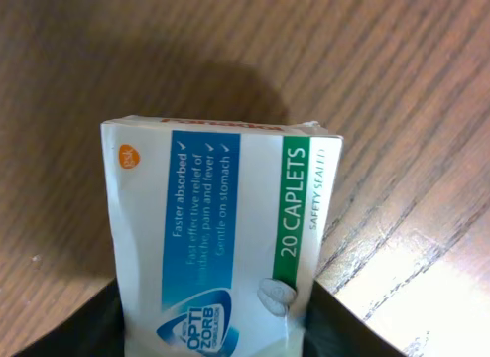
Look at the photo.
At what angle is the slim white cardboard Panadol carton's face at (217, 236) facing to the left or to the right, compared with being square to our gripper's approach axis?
0°.

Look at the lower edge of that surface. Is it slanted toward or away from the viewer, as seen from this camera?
Away.

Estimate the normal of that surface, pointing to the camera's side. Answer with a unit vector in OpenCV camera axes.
x=0.09, y=0.14, z=-0.99

